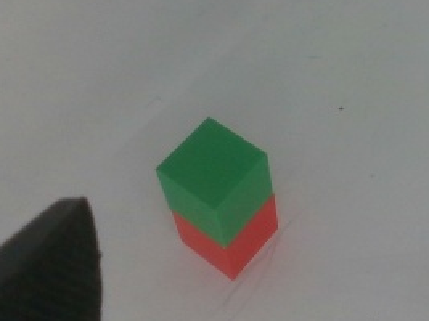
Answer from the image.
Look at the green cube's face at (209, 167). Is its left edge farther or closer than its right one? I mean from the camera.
Farther
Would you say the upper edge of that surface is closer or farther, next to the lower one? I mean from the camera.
Farther
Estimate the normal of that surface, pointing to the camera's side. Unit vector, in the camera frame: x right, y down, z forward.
x=-0.18, y=-0.52, z=-0.83
